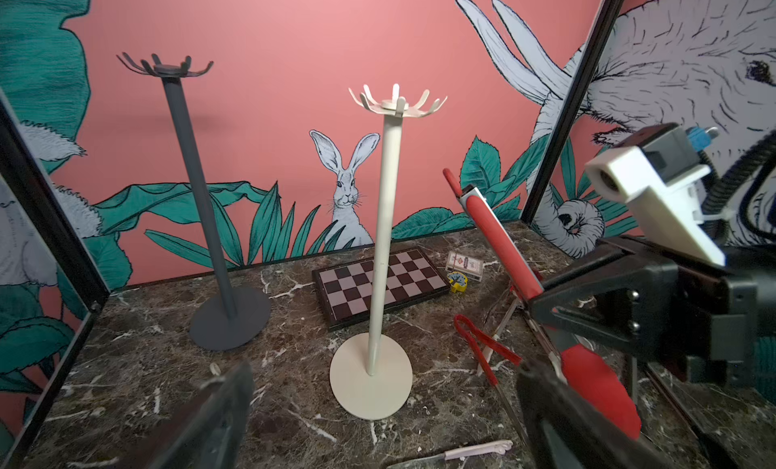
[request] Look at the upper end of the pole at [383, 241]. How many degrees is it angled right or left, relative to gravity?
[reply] left by 1 degree
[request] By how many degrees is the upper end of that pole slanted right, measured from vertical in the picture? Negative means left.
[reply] 5
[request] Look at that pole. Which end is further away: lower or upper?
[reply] lower
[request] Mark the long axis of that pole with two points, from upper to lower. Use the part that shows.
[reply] [394, 115] and [371, 375]
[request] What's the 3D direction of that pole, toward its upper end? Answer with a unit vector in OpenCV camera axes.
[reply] (0.09, -0.84, -0.54)
